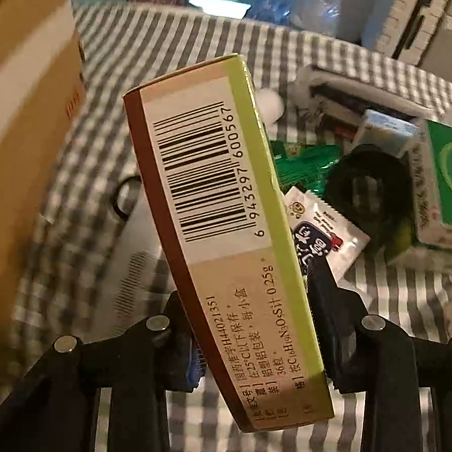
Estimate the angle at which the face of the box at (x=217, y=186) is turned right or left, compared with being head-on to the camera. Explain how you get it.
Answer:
Normal (right, down, forward): x=-0.13, y=0.20, z=-0.97
Result: left by 9°
